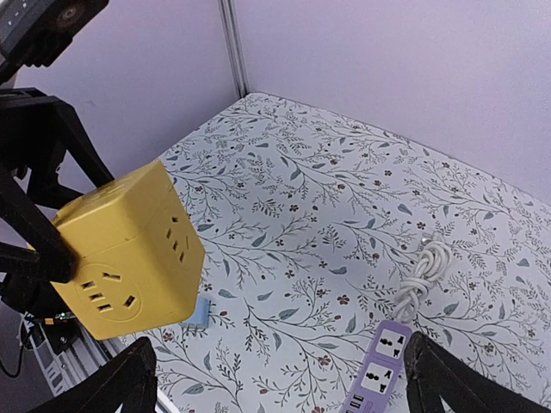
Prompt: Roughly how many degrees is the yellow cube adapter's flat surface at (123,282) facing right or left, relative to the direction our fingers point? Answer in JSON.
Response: {"direction": "right", "degrees": 6}

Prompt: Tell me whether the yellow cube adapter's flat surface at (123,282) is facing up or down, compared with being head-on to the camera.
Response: down

